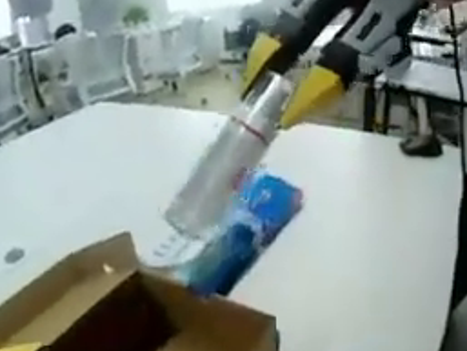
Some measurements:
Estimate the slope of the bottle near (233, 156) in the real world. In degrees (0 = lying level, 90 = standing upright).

49°.

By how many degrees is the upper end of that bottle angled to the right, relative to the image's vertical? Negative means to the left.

32

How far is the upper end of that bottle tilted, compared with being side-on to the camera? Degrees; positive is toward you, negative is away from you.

3

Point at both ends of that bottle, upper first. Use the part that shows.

(284, 78) and (184, 235)

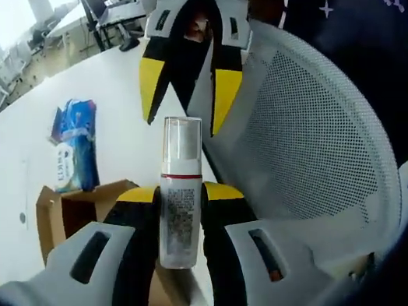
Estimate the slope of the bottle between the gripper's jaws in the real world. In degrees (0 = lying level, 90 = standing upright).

18°.

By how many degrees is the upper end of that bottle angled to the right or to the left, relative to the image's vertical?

2° to the right.

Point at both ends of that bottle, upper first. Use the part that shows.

(182, 117) and (177, 268)

